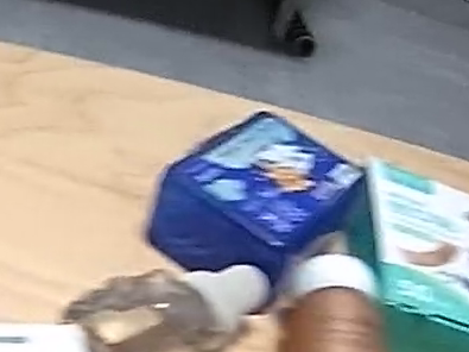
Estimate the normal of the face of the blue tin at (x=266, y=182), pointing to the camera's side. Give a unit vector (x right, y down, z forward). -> [0.35, -0.79, -0.50]
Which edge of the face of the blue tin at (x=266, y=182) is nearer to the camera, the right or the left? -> left
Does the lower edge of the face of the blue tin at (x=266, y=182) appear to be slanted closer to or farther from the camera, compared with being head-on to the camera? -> closer
